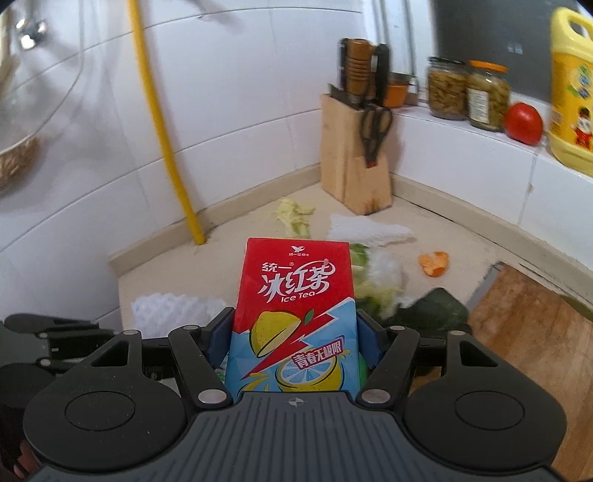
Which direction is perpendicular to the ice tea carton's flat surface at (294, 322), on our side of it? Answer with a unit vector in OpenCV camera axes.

x=0.00, y=-0.65, z=-0.76

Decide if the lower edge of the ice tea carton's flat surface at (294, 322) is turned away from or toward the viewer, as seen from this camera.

Toward.

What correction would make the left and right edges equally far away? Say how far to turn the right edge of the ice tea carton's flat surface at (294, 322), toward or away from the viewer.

0°.

